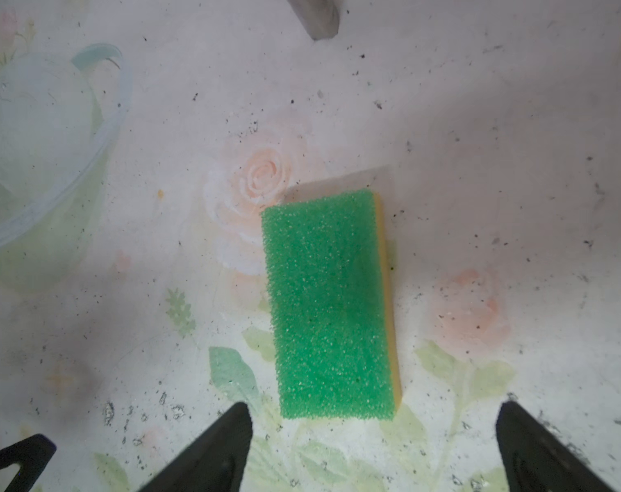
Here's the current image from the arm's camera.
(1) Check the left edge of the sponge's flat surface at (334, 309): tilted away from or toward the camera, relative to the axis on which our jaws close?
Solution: away
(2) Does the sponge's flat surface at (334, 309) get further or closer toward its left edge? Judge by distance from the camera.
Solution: further
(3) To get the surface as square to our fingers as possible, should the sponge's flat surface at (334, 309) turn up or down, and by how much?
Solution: turn it down by 26 degrees
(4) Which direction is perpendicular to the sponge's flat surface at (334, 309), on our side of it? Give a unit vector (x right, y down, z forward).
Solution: [-0.46, -0.04, -0.89]
